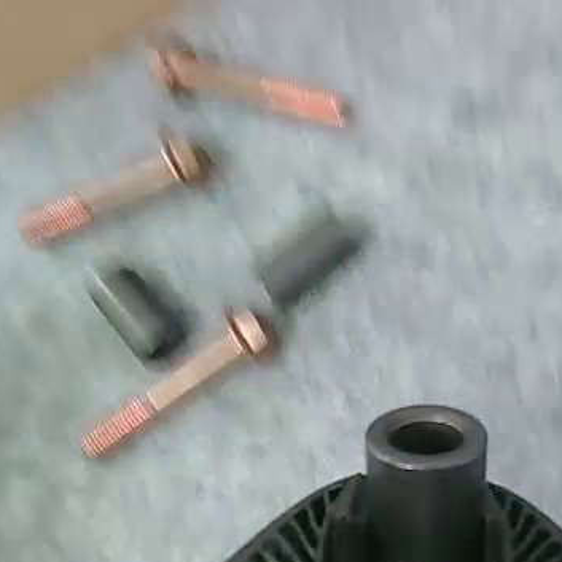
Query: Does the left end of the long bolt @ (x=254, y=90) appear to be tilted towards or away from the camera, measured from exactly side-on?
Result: Away from the camera
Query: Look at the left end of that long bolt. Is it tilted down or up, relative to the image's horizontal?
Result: Up
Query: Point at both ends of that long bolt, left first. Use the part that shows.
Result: (x=151, y=62) and (x=349, y=115)
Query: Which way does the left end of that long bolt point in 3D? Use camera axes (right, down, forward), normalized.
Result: [-0.88, -0.26, 0.40]
